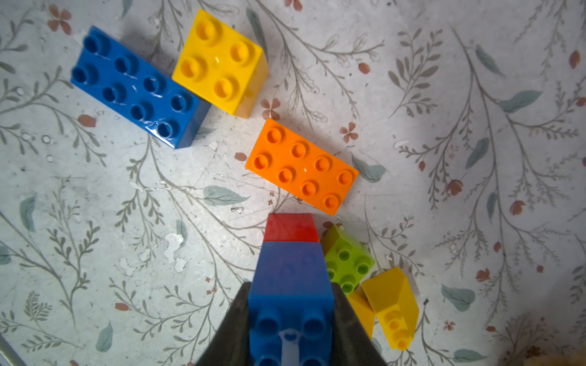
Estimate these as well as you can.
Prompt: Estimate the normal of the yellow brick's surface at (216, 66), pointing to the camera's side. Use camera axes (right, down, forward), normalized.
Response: x=0.03, y=0.26, z=-0.97

